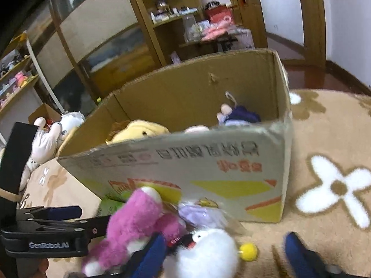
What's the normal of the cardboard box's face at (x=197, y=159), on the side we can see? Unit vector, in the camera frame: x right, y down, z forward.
[-0.30, 0.69, -0.66]
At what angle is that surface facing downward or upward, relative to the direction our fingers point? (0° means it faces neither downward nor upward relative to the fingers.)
45° down
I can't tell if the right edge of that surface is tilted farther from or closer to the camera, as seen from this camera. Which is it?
closer
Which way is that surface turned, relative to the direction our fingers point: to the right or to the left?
left
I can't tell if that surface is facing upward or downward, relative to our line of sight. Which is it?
down
